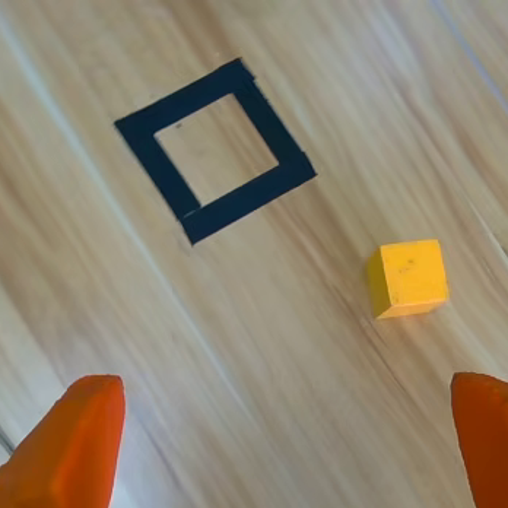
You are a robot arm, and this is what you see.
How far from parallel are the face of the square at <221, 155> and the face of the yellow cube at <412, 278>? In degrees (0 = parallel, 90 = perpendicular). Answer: 0 deg
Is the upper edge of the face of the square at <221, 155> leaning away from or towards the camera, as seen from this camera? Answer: away
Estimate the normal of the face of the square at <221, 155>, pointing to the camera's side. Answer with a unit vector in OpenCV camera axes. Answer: (0.09, -0.30, -0.95)
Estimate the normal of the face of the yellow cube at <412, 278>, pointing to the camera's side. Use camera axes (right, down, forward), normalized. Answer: (0.09, -0.30, -0.95)
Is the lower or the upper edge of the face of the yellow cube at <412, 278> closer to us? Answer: lower
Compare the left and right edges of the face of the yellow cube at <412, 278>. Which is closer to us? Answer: left
